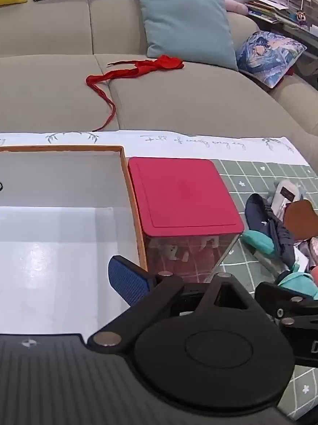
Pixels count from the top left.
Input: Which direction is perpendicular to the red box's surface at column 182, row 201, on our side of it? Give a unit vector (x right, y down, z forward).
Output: x=0.23, y=-0.66, z=-0.72
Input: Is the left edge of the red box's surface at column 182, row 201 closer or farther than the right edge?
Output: Closer.
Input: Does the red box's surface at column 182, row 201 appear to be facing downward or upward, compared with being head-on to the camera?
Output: Up.
